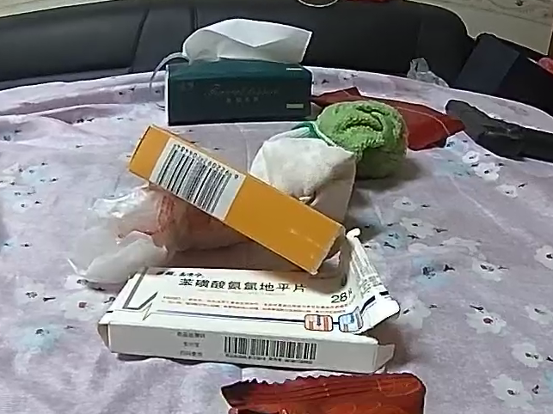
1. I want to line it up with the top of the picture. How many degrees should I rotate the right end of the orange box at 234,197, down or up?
Turn it 31 degrees up.
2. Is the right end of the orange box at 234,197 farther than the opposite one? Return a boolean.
False
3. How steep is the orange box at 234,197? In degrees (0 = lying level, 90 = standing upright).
19 degrees.
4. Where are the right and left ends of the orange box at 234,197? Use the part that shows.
329,255 and 139,141
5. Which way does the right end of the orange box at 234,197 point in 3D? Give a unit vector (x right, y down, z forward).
(0.83, 0.51, -0.23)
